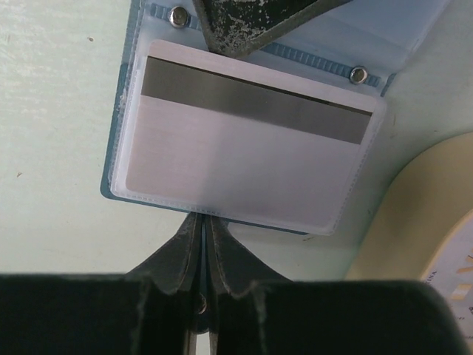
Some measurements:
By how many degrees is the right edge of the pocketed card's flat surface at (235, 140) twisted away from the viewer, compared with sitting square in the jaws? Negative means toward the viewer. 4
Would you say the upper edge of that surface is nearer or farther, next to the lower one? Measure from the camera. nearer
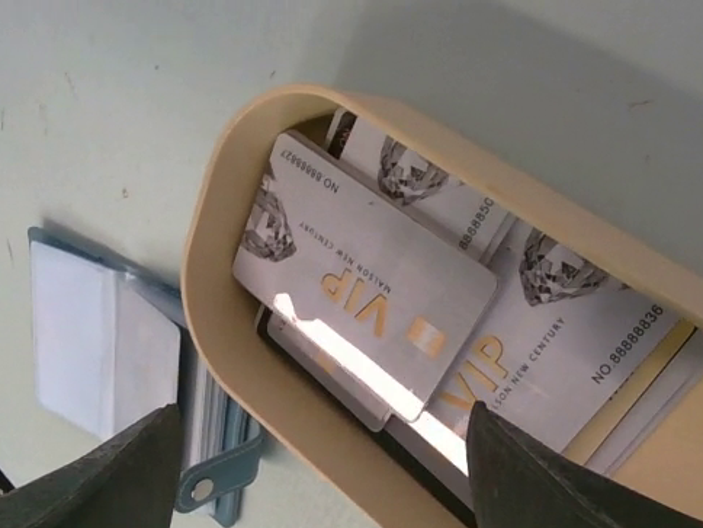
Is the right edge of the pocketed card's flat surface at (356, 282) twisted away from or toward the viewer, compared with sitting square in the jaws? toward
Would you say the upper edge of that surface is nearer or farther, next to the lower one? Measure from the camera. nearer
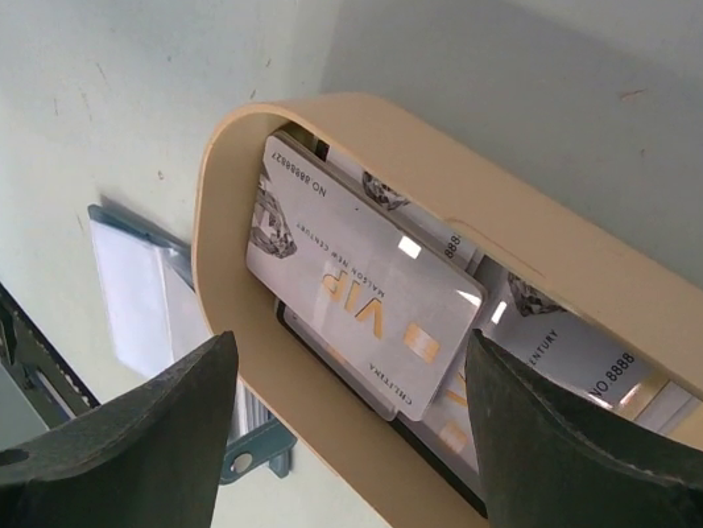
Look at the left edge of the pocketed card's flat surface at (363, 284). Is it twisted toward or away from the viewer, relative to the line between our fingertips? away
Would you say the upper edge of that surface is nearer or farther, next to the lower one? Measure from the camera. nearer
